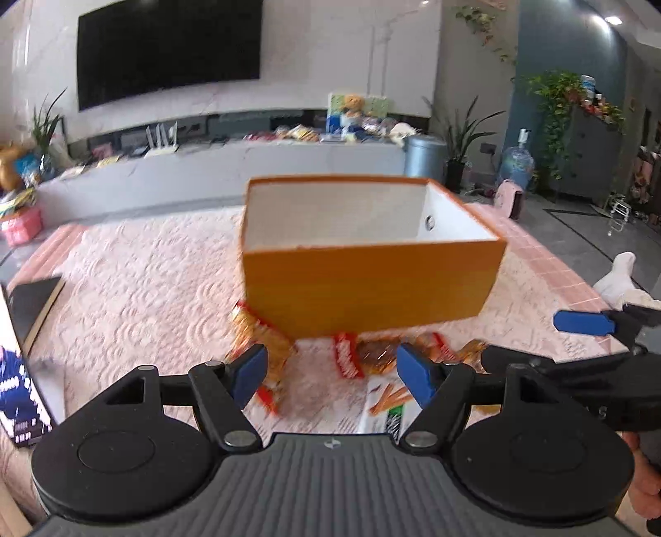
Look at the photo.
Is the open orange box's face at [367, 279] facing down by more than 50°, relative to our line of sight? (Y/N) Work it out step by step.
Normal (right, down, forward): [0.20, 0.56, -0.80]
Result: N
